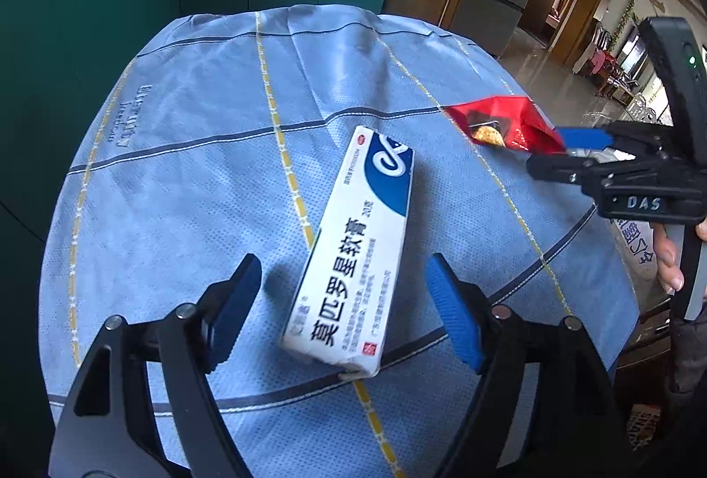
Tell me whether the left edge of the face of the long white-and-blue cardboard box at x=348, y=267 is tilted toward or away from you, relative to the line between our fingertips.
toward
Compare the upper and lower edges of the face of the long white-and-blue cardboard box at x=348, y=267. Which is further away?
upper
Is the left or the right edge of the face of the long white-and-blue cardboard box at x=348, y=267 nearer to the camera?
left
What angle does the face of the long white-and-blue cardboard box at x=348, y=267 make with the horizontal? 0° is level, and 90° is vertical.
2°
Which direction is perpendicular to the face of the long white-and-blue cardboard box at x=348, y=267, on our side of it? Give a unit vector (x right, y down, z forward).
(0.21, -0.43, -0.88)
